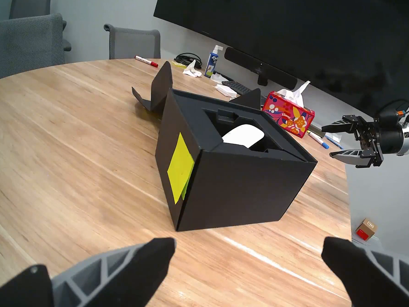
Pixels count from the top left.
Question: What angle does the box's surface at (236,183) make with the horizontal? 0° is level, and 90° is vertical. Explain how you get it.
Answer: Normal (right, down, forward): x=0.28, y=0.55, z=-0.79
Up: x=0.28, y=-0.83, z=-0.48
Result: 90°

